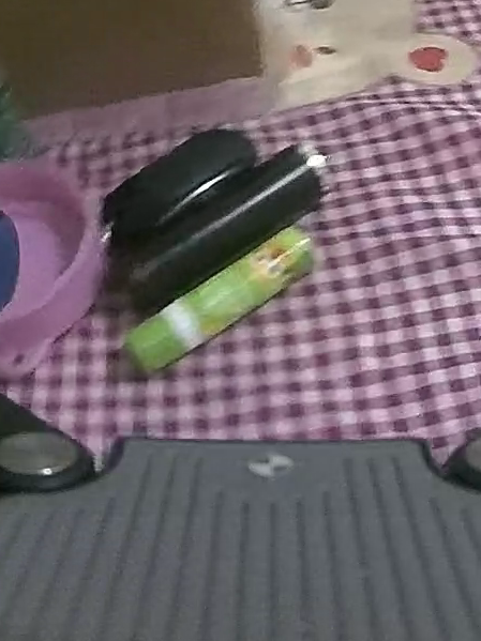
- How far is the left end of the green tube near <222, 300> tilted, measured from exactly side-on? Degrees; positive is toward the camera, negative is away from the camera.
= 14
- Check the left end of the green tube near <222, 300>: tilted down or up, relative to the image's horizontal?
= down
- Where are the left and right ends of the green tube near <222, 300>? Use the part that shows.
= <131, 358> and <311, 241>
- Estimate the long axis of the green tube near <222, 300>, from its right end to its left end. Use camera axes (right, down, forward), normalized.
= [-0.80, 0.55, -0.25]
